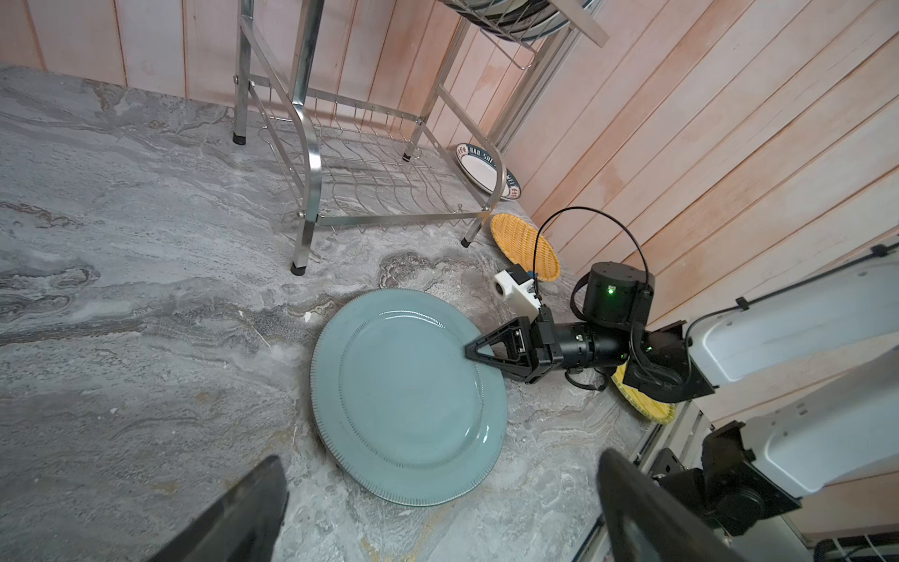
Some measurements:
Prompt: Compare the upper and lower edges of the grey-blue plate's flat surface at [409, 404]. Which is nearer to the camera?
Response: the lower edge

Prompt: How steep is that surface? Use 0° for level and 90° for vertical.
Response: 1°

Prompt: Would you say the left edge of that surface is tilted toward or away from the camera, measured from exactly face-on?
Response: toward the camera

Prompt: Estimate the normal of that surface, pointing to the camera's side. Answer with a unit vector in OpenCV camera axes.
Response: x=0.47, y=-0.61, z=-0.64

